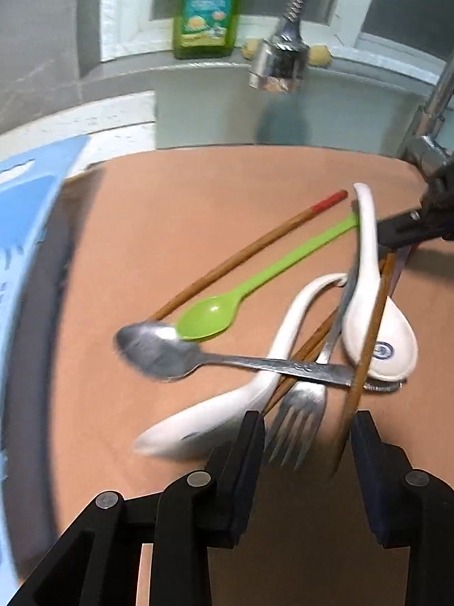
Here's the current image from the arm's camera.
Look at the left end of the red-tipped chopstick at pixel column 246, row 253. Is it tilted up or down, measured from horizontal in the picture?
down
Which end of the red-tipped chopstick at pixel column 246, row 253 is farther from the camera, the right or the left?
right
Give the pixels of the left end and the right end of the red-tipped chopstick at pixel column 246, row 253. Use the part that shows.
column 150, row 323 and column 348, row 192
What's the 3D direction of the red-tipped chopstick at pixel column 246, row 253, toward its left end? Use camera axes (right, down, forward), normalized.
x=-0.76, y=0.57, z=-0.30
